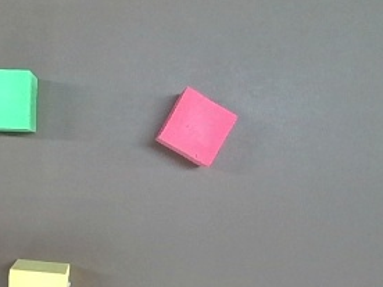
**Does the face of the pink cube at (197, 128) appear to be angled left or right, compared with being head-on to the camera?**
right

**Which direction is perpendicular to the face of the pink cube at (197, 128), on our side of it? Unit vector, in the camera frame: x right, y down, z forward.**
(0.13, -0.04, -0.99)

